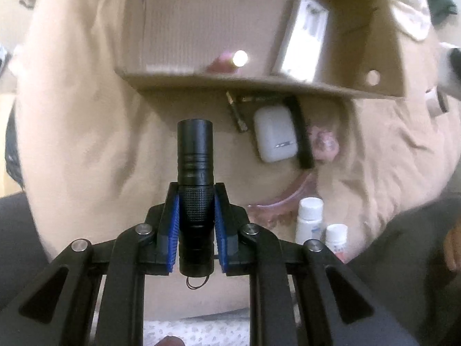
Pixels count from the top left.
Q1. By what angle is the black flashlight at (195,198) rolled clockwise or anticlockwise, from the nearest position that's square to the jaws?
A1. 1° anticlockwise

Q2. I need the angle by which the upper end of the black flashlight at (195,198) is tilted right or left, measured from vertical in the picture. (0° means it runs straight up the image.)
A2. 1° left

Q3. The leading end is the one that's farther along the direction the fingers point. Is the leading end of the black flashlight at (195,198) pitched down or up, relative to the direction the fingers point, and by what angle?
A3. 58° up

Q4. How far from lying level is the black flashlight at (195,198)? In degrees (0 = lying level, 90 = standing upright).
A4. 9°

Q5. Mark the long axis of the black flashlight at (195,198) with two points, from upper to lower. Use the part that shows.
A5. (194,119) and (197,277)

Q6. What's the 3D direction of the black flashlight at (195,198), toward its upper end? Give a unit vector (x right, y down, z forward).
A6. x=-0.05, y=-0.99, z=0.09

